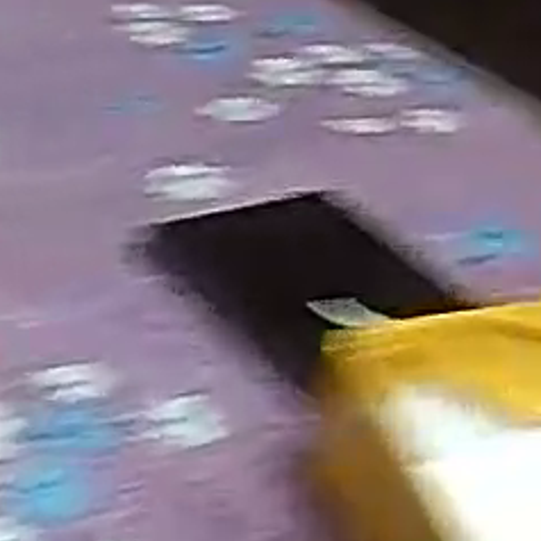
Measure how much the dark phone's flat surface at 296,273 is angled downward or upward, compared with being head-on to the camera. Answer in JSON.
{"direction": "up", "degrees": 59}
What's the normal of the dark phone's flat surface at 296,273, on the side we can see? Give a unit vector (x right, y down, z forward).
(0.07, -0.85, -0.52)
